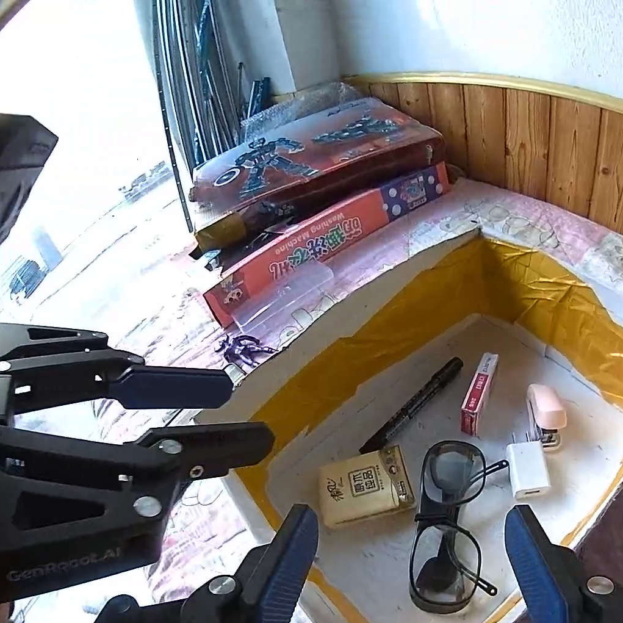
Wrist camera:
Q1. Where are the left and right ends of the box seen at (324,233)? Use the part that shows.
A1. (207,306) and (450,175)

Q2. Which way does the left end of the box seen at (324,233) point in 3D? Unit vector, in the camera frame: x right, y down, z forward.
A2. (-0.81, 0.53, -0.23)

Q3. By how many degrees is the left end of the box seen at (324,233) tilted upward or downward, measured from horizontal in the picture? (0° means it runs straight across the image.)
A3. downward by 28°

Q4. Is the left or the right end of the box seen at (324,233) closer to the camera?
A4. the left end

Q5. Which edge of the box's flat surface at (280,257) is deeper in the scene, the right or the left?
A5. the right edge

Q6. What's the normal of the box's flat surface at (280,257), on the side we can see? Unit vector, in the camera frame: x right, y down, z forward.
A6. (0.37, 0.22, -0.90)

